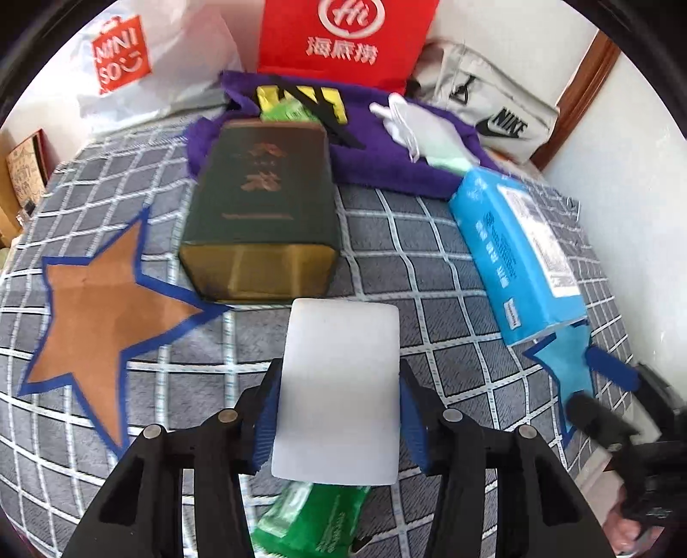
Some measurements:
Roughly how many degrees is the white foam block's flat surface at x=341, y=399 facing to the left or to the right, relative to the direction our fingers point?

1 deg right

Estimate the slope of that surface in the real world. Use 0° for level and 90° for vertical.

11 deg

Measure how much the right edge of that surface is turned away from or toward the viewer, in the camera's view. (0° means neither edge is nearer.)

2 deg away

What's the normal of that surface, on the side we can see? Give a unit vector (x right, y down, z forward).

[0.04, -0.47, -0.88]

